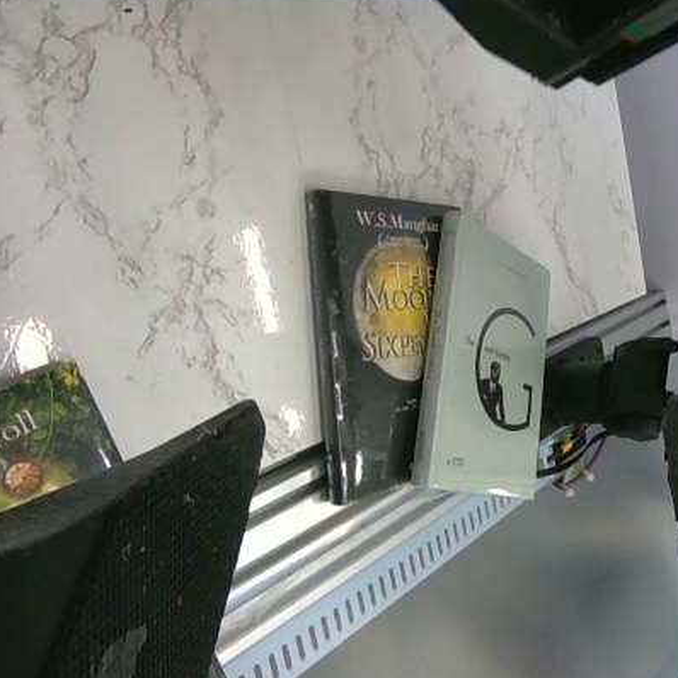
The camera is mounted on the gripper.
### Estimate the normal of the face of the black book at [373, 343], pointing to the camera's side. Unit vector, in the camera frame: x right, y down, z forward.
x=0.61, y=-0.04, z=-0.79

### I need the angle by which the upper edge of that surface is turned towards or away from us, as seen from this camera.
away by 3°

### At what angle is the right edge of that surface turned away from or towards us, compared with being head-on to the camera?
away by 41°

